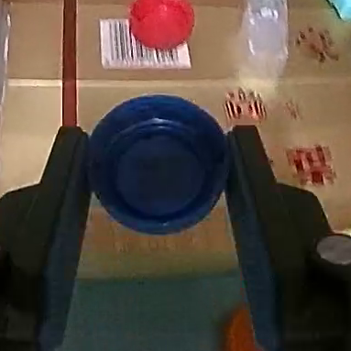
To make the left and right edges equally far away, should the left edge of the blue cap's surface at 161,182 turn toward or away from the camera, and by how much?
0°
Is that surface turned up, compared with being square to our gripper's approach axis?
Yes
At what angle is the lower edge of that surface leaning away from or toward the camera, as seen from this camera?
Toward by 3°
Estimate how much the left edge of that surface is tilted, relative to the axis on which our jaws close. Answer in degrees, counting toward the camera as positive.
-1
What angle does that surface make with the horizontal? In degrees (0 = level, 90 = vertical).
26°
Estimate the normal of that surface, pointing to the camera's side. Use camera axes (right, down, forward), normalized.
x=0.02, y=-0.07, z=-1.00
